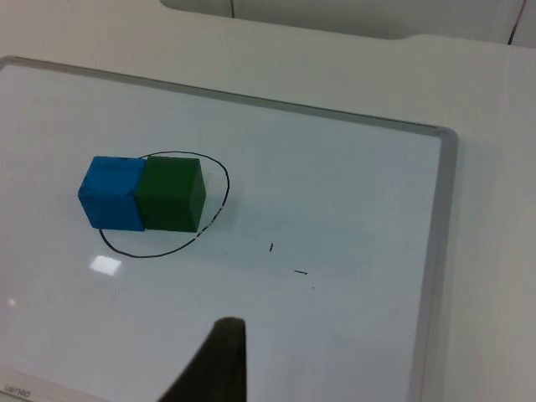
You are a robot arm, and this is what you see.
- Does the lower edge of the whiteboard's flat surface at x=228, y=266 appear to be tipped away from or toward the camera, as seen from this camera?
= toward the camera
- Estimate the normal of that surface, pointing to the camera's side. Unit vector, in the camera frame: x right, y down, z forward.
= [-0.02, -0.68, -0.74]
